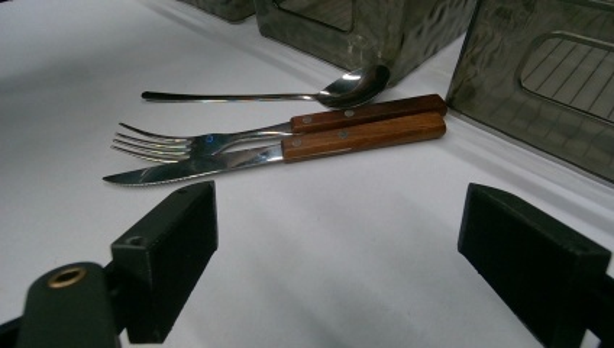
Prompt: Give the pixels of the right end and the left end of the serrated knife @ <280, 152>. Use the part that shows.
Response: <444, 122> and <104, 185>

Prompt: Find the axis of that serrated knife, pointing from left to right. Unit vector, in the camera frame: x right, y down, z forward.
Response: (0.98, -0.18, 0.00)

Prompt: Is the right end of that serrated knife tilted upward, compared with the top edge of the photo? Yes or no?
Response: yes

